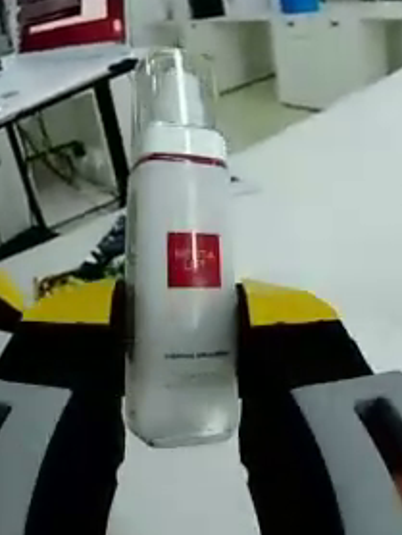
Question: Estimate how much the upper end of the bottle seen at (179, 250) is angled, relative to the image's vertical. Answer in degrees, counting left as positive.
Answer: 1

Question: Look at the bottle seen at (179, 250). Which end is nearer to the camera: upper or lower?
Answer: The lower end

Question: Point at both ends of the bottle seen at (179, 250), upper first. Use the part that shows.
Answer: (175, 50) and (183, 445)

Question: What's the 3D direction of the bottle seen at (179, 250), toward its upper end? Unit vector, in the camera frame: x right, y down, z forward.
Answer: x=-0.04, y=-0.99, z=0.14

